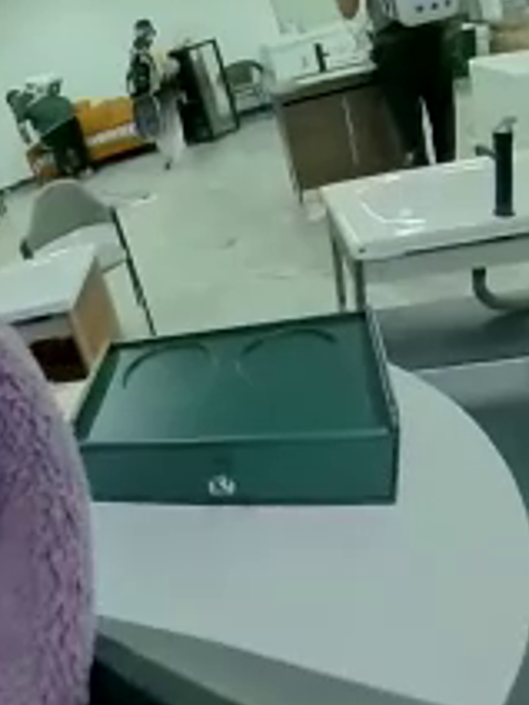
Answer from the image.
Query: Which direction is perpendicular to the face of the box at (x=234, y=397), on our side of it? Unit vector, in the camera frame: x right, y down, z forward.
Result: (-0.16, -0.77, -0.62)
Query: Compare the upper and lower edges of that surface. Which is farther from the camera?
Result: The upper edge.
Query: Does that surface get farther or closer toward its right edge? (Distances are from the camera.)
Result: Closer.
